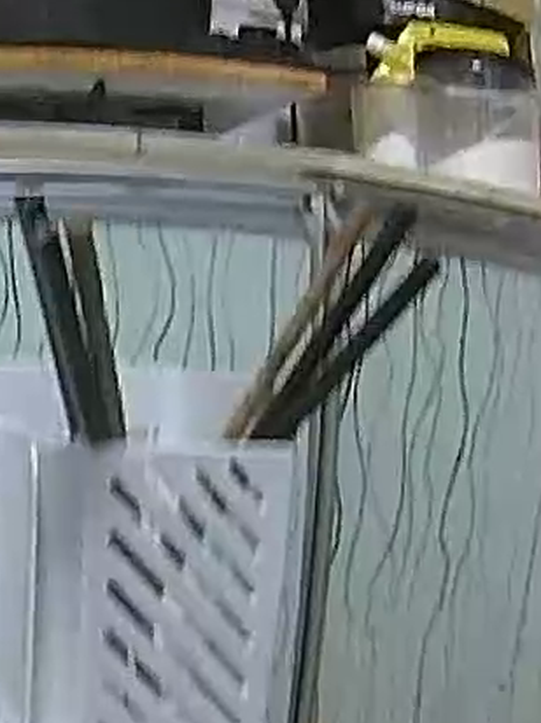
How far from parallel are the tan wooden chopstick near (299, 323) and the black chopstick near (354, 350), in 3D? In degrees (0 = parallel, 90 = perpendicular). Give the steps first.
Ends: upper (366, 206); lower (230, 441)
Axis, lower to upper (right, down, forward): (0.51, -0.85, -0.16)
Other ends: upper (438, 261); lower (269, 439)
Other axis, lower to upper: (0.67, -0.74, -0.10)
Result: 12°.
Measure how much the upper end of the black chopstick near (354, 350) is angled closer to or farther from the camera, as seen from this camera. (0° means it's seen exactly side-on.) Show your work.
Ends: upper (438, 261); lower (269, 439)
Axis, lower to upper (right, down, forward): (0.67, -0.74, -0.10)
Result: 2° closer.
